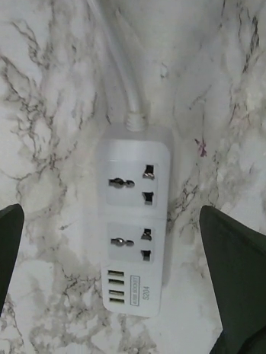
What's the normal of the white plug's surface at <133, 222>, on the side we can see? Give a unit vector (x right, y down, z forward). (-0.17, 0.46, -0.87)
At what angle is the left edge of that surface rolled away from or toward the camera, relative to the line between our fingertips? away from the camera by 11 degrees
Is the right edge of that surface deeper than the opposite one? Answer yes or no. no
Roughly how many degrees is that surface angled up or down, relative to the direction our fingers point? up by 22 degrees
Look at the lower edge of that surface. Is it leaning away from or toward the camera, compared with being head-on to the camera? away from the camera
